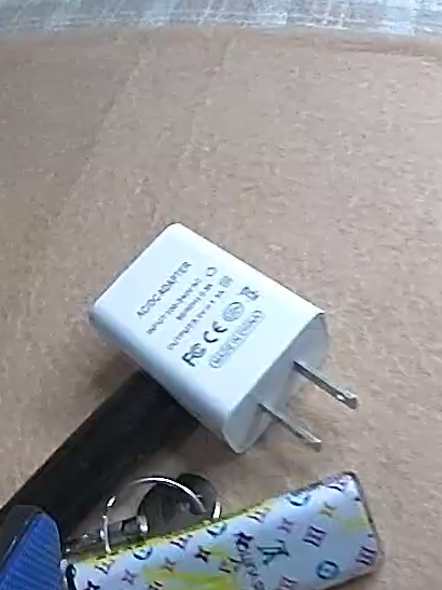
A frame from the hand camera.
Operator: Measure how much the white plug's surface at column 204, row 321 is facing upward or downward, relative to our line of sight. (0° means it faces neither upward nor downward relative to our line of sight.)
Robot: upward by 29 degrees
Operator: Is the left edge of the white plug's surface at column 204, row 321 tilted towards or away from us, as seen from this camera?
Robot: away from us
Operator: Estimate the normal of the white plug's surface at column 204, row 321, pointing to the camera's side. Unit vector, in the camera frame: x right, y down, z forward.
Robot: x=-0.22, y=-0.50, z=-0.83
